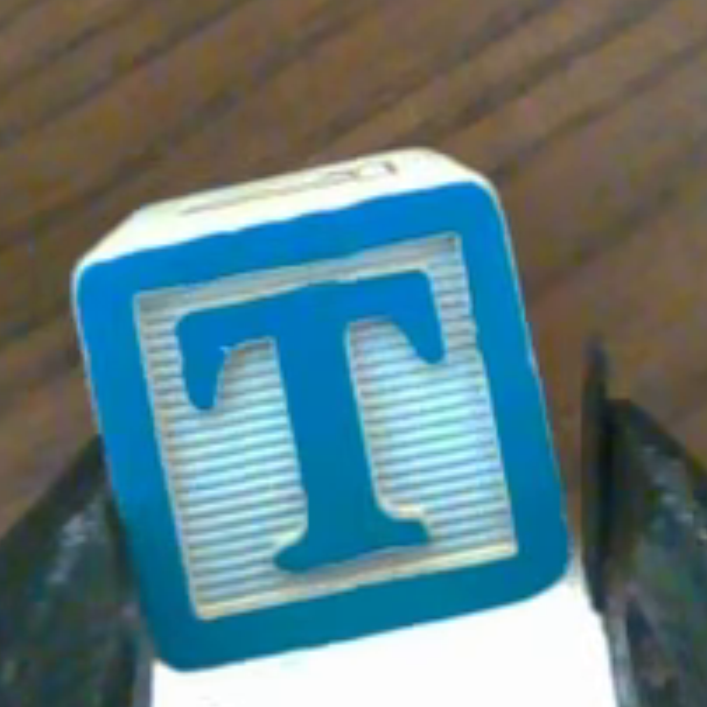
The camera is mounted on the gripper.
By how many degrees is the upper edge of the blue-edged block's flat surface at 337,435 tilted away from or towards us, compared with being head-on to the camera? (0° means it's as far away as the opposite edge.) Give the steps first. Normal (right, down, forward): (0.05, 0.24, -0.97)
Result: 18 degrees towards
